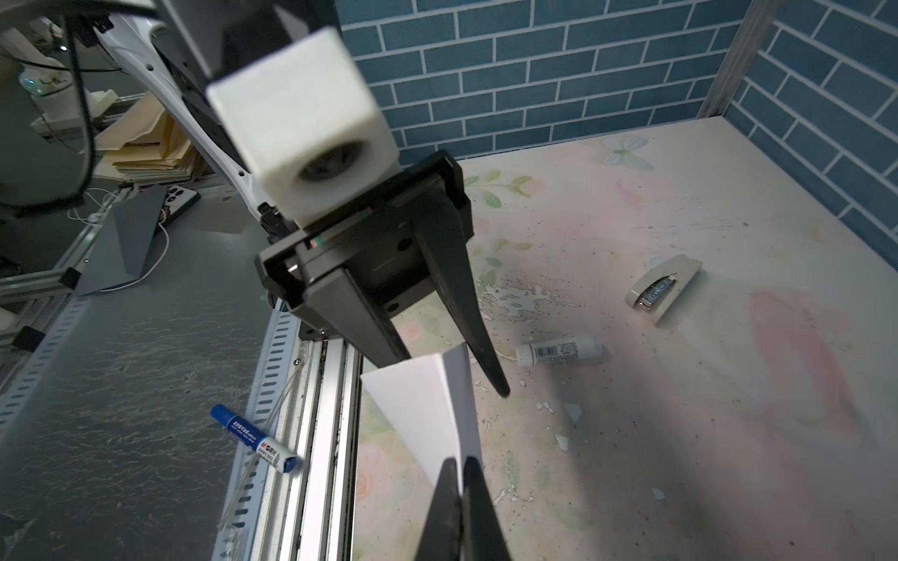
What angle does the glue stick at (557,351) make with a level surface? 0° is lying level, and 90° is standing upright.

1°

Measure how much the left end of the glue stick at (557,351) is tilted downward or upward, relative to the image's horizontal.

8° downward

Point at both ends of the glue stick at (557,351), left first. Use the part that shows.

(517,356) and (600,344)

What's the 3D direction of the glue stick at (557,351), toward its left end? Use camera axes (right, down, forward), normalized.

x=-0.99, y=0.15, z=0.06

